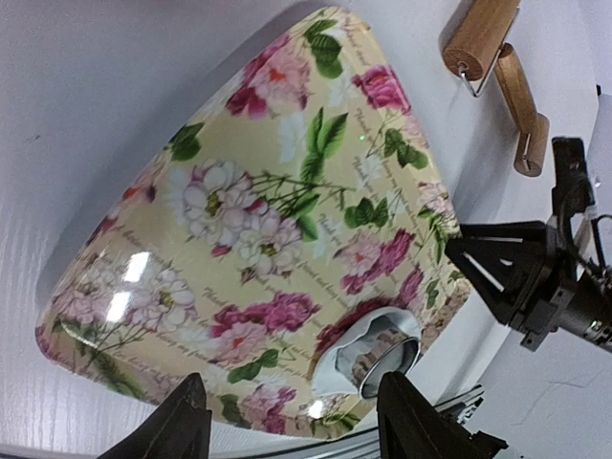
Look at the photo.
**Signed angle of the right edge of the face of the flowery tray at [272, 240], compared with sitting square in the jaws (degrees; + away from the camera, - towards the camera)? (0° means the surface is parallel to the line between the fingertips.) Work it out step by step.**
Normal (right, down, forward): [0.50, 0.38, -0.78]
Line between the fingertips: [1.00, 0.00, 0.02]
Result: 29

